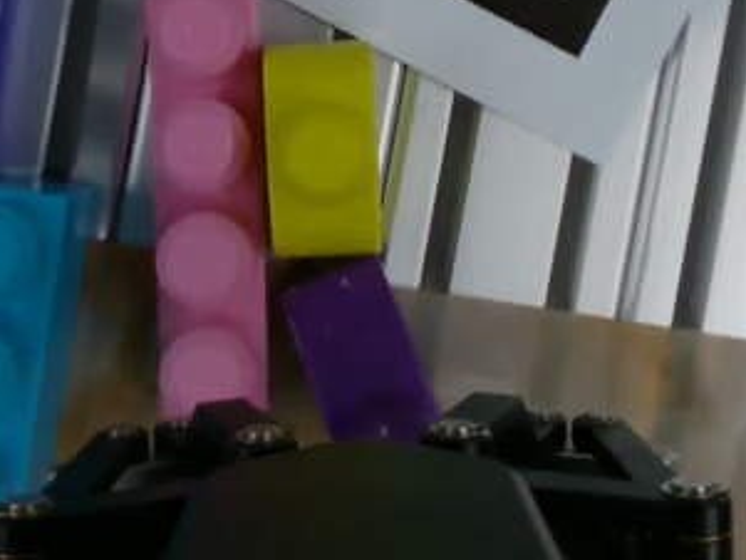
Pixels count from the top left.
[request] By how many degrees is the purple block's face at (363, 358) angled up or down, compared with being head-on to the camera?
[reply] up by 11°
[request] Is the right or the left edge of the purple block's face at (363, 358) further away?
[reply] the left edge
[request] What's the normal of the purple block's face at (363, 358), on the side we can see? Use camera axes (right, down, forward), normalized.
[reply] x=-0.17, y=-0.26, z=-0.95
